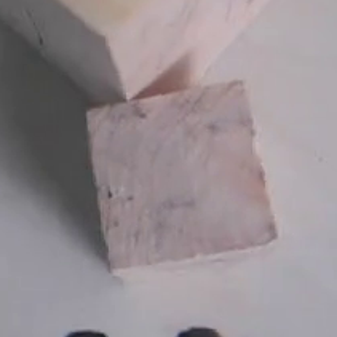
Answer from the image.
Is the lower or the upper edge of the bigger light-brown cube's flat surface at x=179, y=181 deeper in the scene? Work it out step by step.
Normal (right, down, forward): [-0.08, -0.21, -0.98]
Result: The upper edge.
